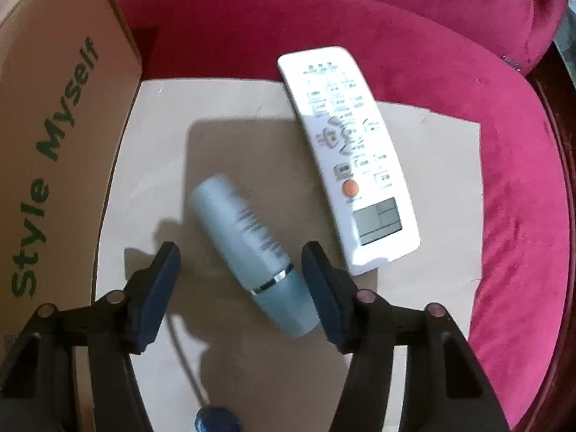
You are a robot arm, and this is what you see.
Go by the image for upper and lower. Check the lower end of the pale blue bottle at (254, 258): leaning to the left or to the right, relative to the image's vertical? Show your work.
Ends: lower (311, 330); upper (200, 183)
Result: right
